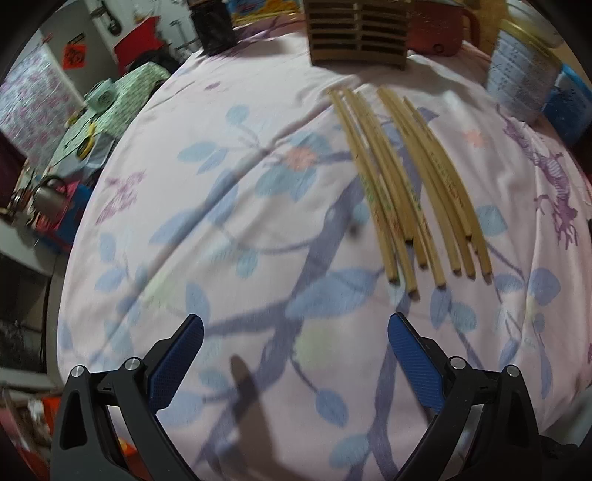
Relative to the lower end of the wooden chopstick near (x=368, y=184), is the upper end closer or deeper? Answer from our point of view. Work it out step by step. Ends: upper (x=332, y=90); lower (x=393, y=283)
Axis, lower to upper (right, down, forward): [-0.09, -0.91, 0.41]
Result: deeper
